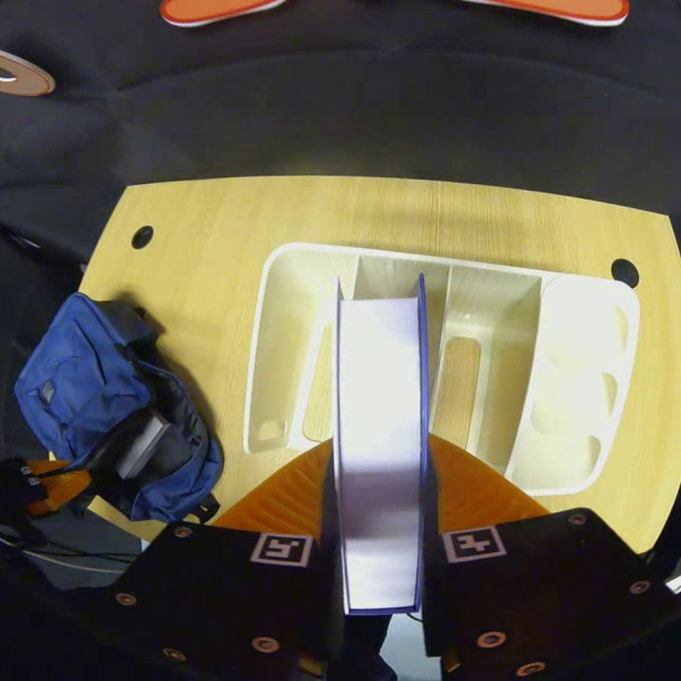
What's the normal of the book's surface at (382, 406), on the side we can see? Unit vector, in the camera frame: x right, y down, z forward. x=-0.10, y=-0.12, z=-0.99
